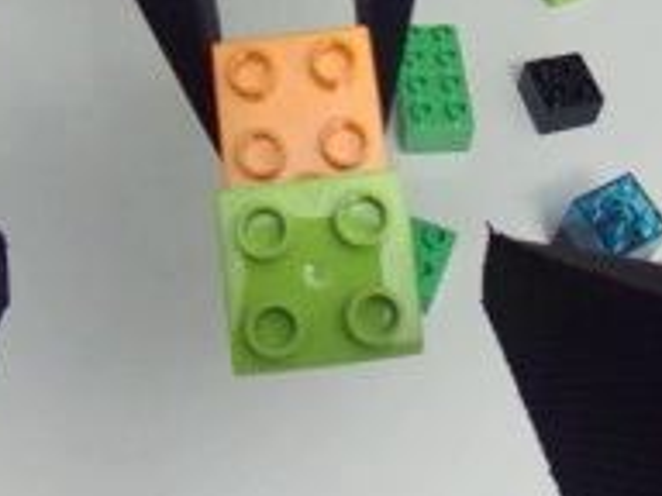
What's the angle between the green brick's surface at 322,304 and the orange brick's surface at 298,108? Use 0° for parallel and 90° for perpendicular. 2 degrees
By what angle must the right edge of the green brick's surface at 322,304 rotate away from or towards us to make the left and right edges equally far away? Turn it 4 degrees towards us
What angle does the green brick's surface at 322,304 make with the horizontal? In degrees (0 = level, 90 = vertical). 23 degrees
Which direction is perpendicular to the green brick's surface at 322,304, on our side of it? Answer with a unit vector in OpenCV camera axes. [0.08, -0.08, -0.99]
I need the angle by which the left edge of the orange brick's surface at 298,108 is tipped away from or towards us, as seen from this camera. 1 degree towards
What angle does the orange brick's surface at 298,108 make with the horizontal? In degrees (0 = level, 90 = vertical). 21 degrees
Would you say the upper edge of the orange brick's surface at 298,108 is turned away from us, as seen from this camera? Yes
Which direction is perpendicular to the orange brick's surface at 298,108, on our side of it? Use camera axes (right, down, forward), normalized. [0.05, -0.12, -0.99]
